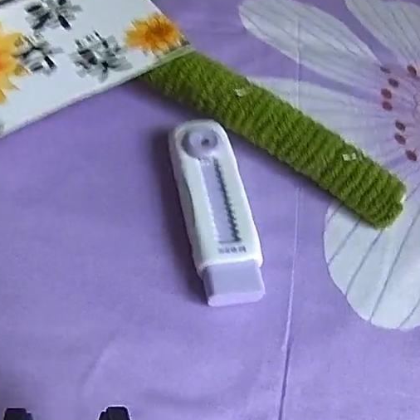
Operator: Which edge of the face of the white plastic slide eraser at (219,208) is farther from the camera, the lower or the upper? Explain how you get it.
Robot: Normal (right, down, forward): [0.13, -0.52, -0.84]
Result: upper
